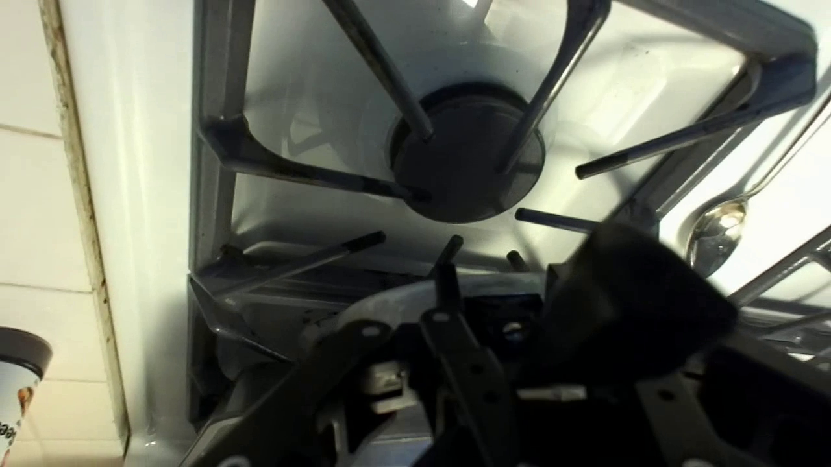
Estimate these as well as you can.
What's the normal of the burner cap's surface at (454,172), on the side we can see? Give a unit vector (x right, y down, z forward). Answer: x=0.16, y=0.56, z=-0.81
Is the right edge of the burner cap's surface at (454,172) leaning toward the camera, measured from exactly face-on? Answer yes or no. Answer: no
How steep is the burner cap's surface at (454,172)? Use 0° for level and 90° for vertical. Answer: 12°
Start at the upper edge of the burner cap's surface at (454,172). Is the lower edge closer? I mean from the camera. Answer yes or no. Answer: no
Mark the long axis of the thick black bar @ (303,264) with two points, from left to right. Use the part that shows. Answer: (213,296) and (385,234)
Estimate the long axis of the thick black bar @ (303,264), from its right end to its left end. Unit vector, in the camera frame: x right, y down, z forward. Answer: x=-0.93, y=0.33, z=0.18
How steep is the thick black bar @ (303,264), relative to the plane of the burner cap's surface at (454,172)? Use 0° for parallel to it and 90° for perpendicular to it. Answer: 6°
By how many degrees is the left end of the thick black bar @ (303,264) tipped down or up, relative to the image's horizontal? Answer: down by 20°
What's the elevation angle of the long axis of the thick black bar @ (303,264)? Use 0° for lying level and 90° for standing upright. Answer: 0°
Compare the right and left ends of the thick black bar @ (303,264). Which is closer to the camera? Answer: right
